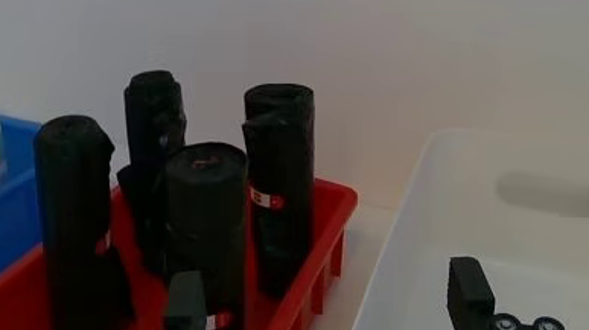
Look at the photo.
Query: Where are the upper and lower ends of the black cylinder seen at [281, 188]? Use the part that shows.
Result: [279, 84] and [283, 297]
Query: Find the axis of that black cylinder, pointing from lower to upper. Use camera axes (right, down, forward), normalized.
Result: x=-0.01, y=-0.88, z=-0.48
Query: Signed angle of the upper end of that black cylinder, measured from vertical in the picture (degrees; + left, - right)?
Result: 1
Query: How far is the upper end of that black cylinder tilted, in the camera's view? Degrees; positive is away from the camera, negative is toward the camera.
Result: -32
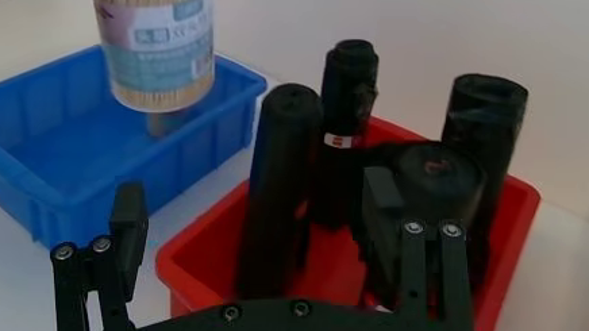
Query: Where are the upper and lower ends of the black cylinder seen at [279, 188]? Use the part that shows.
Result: [297, 84] and [260, 302]
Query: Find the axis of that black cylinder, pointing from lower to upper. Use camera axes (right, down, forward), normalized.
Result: x=0.15, y=-0.76, z=-0.63
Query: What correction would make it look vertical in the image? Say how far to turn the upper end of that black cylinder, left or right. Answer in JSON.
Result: {"turn": "left", "degrees": 10}
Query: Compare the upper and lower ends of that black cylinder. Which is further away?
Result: lower
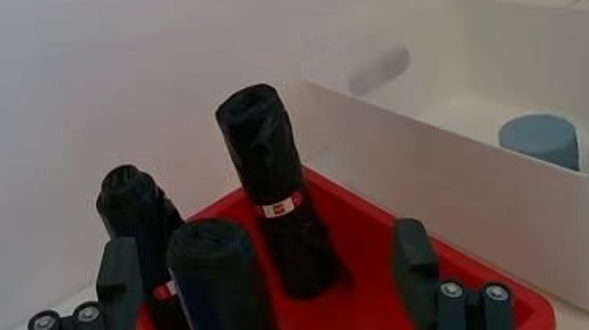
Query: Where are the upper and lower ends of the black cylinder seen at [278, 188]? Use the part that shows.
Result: [246, 88] and [314, 296]
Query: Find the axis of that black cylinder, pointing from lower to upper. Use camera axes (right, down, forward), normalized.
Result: x=-0.25, y=-0.80, z=-0.55
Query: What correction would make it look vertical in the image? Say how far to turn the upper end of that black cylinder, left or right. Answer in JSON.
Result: {"turn": "right", "degrees": 18}
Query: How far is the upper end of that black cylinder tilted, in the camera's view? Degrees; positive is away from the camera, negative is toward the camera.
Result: -36
